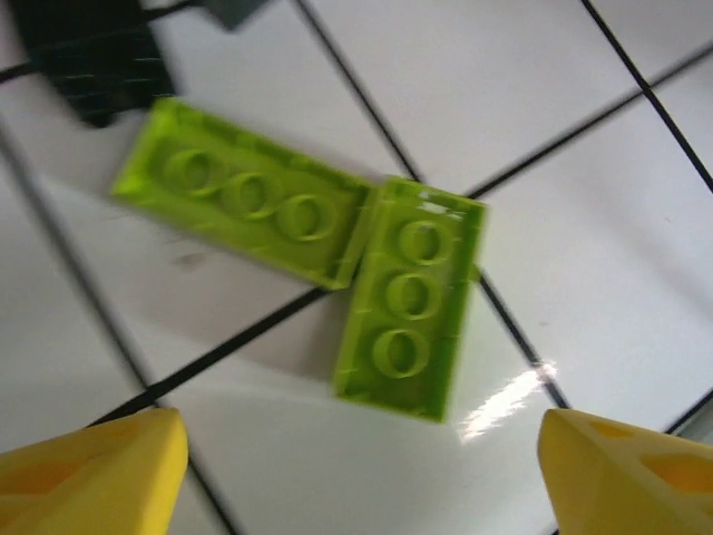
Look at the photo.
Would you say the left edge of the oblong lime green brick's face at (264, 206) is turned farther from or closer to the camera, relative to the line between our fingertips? closer
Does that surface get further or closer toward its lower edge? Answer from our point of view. closer
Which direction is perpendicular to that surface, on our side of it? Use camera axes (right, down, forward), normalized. x=0.26, y=-0.21, z=-0.94
